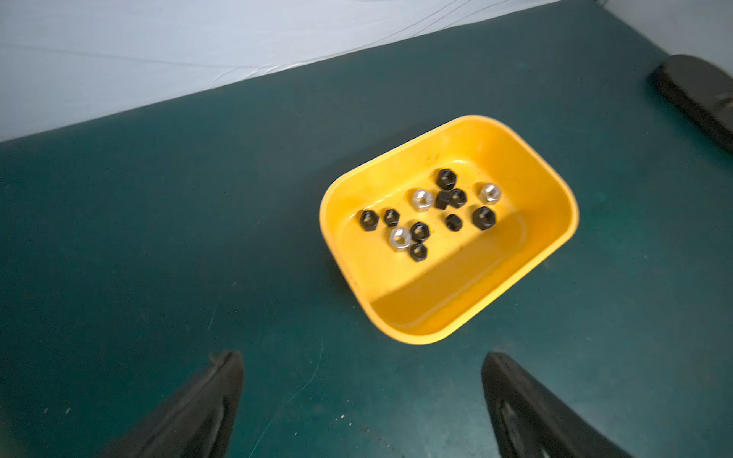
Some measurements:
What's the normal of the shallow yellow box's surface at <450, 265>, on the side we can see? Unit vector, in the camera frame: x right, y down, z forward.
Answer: [0.07, -0.41, -0.91]
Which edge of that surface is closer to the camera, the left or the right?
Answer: Left.
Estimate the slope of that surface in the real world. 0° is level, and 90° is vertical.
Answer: 0°.
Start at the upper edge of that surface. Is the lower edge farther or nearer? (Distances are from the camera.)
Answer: Nearer.
